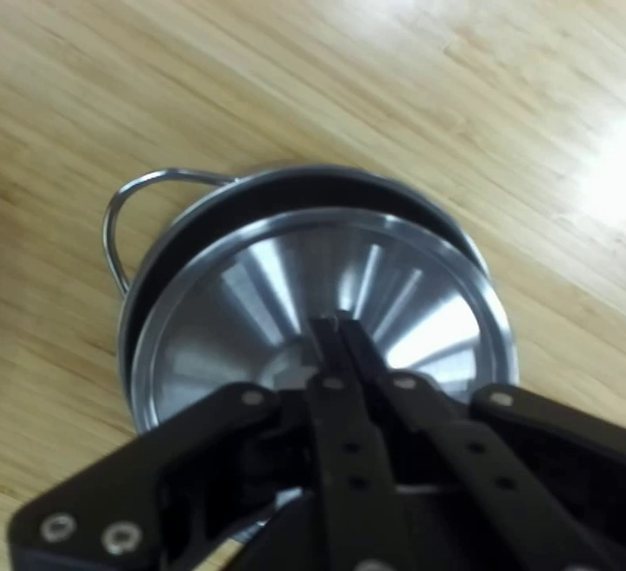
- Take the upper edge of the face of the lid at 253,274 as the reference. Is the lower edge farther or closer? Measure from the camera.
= farther
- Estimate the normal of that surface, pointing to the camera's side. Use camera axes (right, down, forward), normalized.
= x=0.06, y=0.22, z=-0.97
